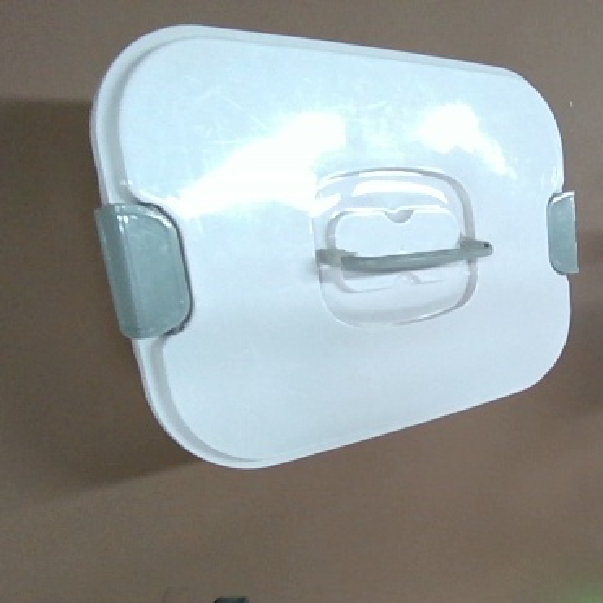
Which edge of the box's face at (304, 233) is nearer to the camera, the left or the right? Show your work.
Normal (right, down, forward): x=0.44, y=0.01, z=-0.90
Result: left
